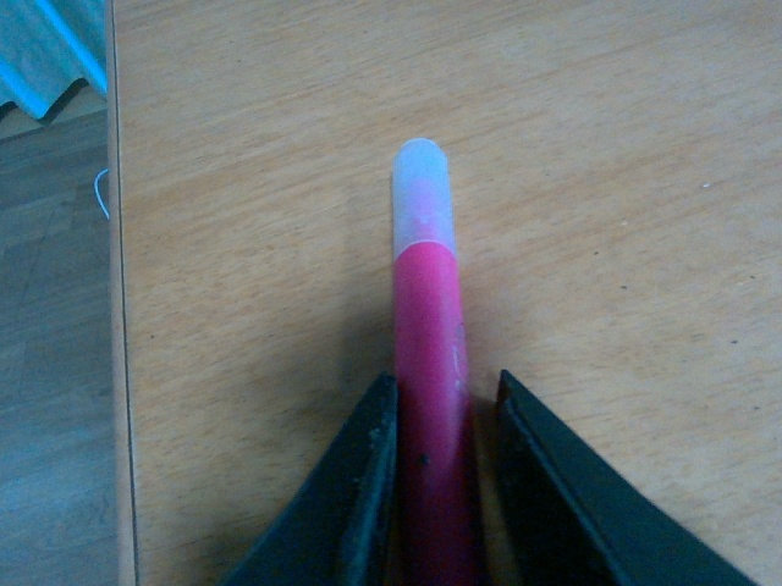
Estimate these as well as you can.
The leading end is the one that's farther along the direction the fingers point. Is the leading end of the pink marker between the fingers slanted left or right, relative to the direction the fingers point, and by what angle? Left by 2°
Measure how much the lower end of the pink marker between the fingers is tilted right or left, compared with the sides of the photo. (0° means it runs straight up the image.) Right by 3°
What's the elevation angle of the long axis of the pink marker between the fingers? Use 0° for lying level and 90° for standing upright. 1°
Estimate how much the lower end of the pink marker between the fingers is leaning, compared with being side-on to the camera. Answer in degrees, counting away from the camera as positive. -29
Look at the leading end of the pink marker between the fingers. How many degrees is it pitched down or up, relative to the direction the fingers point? Up by 30°
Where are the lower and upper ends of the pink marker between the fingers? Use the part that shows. x=446, y=585 and x=419, y=138
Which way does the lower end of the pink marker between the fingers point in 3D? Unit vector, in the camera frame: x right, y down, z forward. (0.01, 0.86, -0.51)
